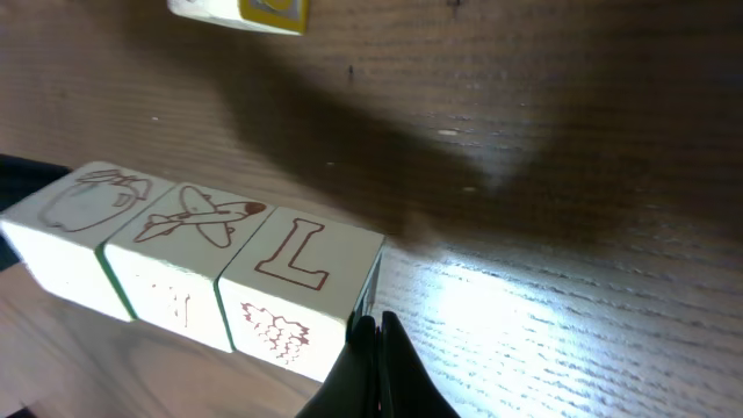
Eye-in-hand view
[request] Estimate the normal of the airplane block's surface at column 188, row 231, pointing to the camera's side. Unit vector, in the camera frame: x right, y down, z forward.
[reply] [0.06, -0.78, -0.62]
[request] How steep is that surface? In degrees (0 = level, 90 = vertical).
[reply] 71°
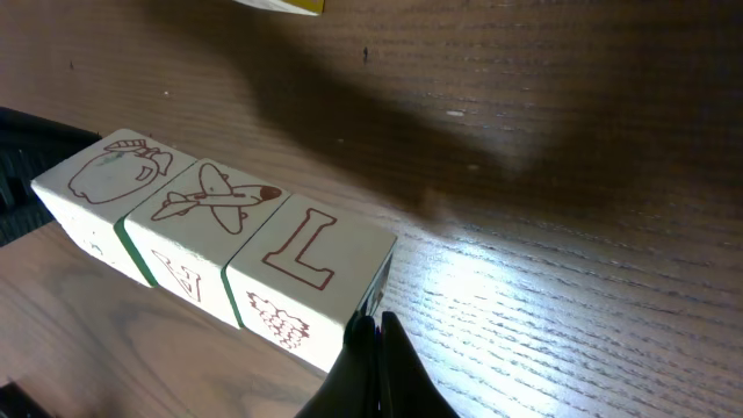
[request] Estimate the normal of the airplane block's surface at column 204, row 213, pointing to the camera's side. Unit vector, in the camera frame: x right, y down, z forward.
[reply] [0.02, -0.65, -0.76]
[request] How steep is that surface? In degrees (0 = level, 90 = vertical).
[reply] 60°
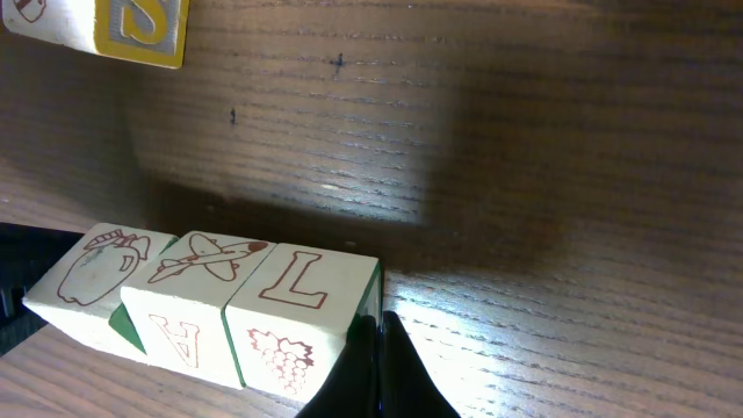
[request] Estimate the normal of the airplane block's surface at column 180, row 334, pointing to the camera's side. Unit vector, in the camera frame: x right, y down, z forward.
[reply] [-0.22, 0.47, -0.85]
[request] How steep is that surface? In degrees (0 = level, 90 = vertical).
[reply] 16°
